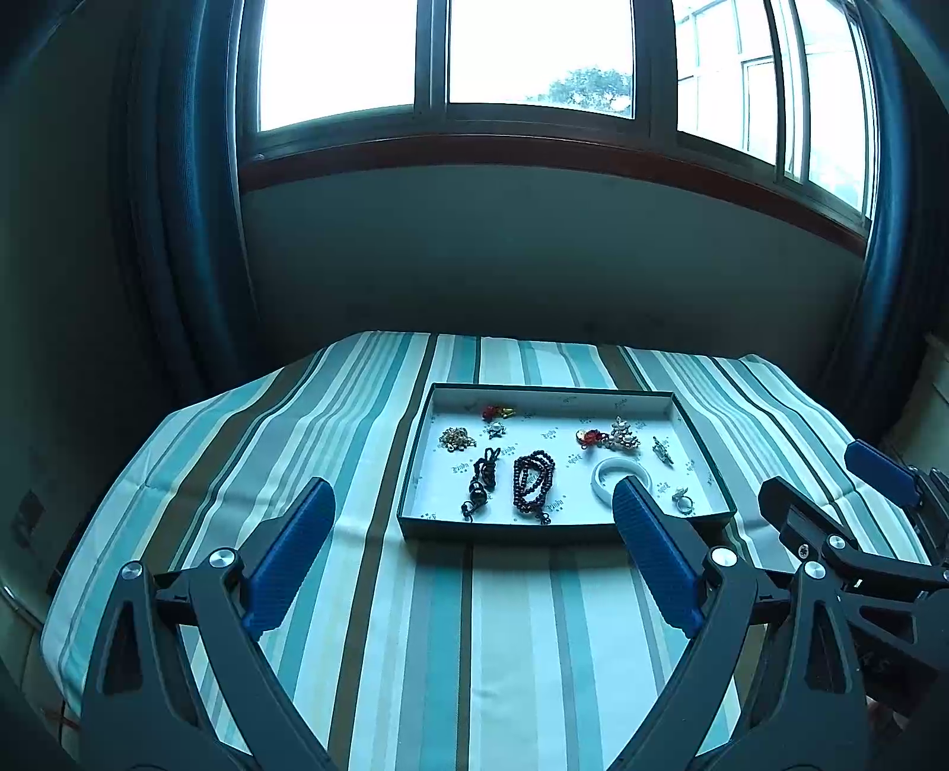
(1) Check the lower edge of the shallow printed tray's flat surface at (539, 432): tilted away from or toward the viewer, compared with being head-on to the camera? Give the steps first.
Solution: Normal (right, down, forward): (0.01, -0.83, -0.56)
Result: Toward the viewer
